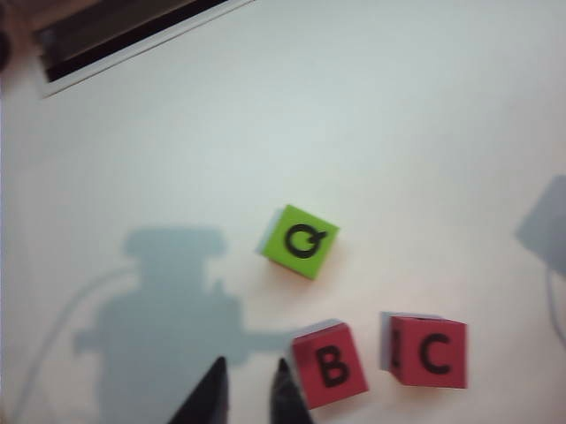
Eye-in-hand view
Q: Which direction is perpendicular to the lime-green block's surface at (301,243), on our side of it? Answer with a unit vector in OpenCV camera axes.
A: [-0.07, -0.18, -0.98]
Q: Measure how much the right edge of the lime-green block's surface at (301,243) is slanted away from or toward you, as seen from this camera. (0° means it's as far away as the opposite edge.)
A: Toward by 2 degrees.
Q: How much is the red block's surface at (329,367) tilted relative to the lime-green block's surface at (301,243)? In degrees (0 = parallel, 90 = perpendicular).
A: 1 degree.
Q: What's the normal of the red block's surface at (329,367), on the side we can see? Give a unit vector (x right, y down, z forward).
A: [-0.06, -0.20, -0.98]
